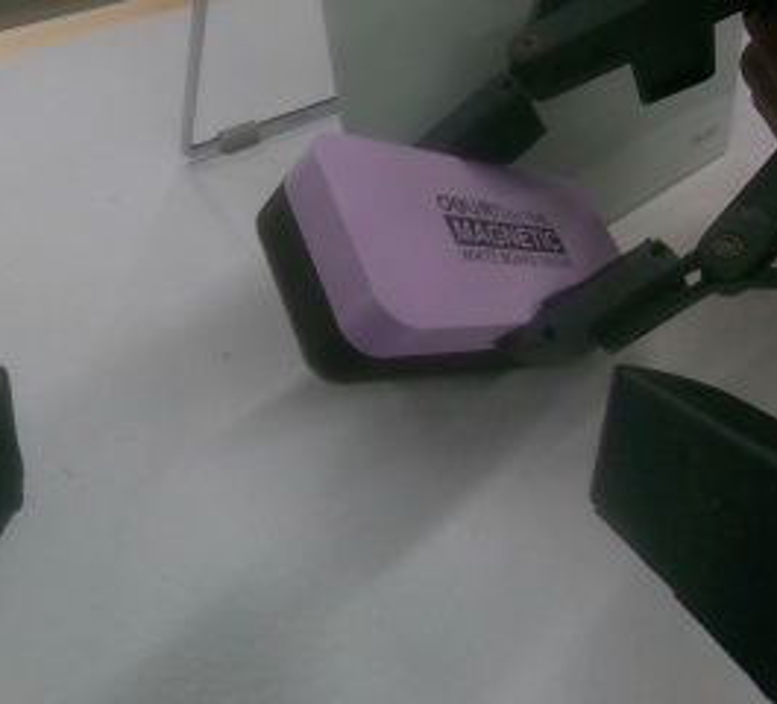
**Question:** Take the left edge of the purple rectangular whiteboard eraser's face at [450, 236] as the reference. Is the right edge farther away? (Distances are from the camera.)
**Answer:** Yes

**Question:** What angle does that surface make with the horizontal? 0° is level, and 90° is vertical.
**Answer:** 33°

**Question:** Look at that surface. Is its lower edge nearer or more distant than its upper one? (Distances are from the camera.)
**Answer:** Nearer

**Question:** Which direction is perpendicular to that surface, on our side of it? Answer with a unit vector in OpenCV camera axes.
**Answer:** [0.64, -0.44, -0.63]

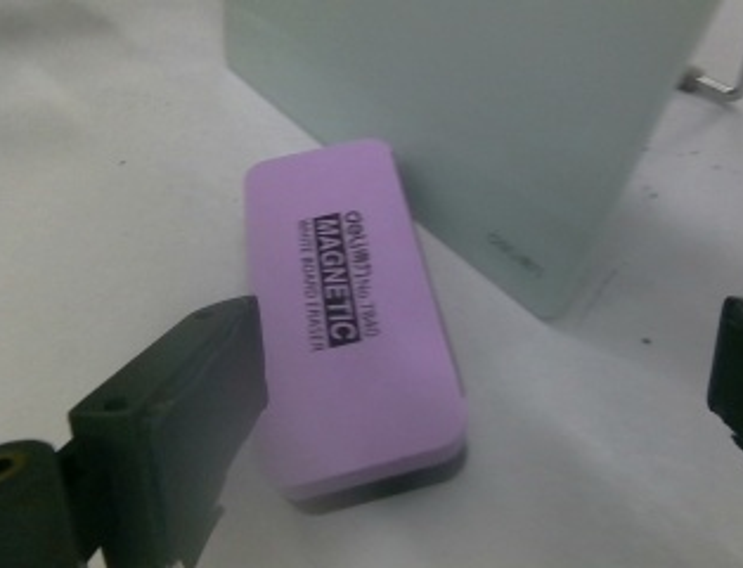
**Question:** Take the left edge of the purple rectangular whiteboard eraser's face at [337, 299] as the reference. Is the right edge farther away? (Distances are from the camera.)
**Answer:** No

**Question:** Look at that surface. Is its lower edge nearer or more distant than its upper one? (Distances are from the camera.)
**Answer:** Nearer

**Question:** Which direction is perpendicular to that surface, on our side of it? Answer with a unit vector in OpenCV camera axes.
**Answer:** [-0.16, -0.56, -0.81]

